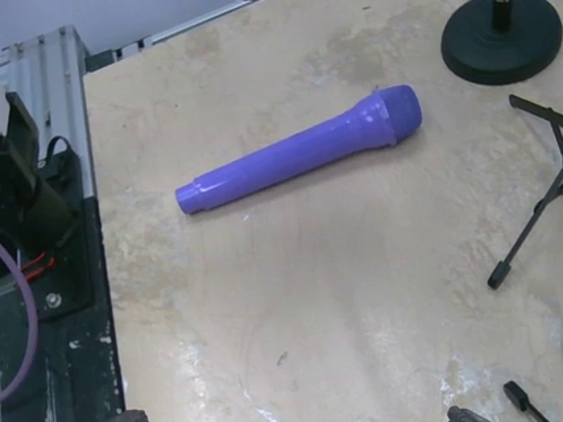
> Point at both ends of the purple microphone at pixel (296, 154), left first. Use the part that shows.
(179, 203) and (418, 104)
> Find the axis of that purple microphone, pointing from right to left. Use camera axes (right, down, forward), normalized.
[-0.92, 0.36, 0.14]
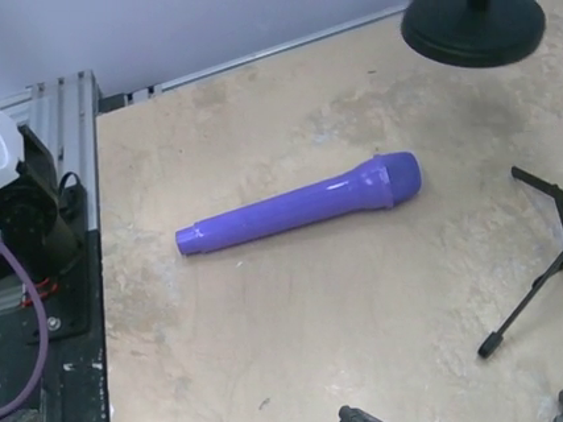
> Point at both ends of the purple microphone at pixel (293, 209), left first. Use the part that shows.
(177, 244) and (419, 172)
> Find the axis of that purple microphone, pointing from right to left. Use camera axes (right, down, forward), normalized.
[-0.96, 0.27, 0.07]
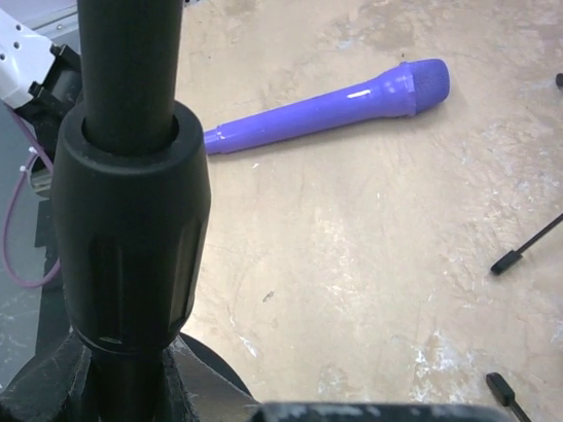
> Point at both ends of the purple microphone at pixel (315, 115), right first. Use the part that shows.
(449, 80) and (204, 144)
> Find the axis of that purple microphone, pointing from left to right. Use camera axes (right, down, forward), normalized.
[0.98, -0.17, -0.14]
